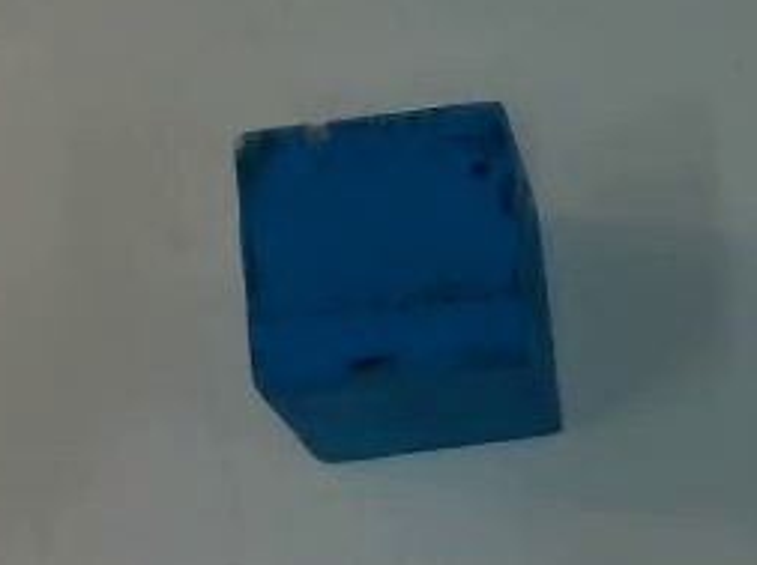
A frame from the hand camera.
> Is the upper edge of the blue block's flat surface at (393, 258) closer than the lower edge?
no
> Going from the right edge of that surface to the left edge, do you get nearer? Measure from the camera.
no
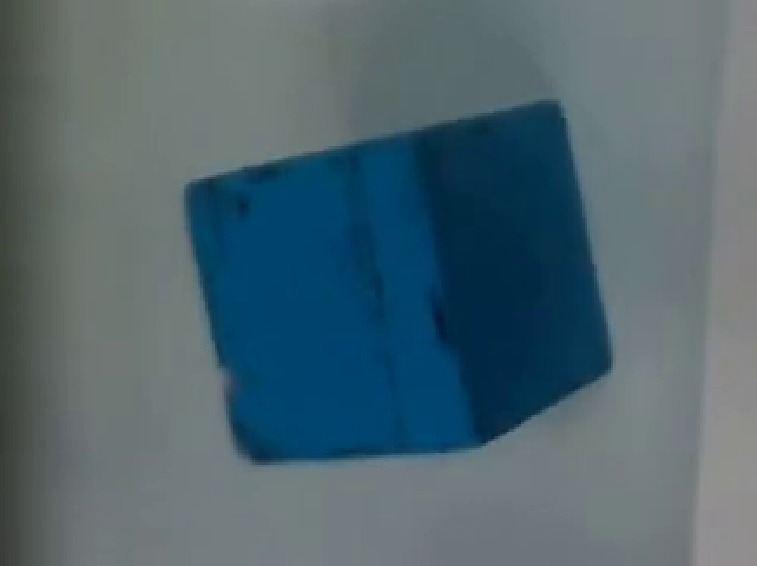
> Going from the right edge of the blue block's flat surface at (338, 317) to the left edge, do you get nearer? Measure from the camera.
no
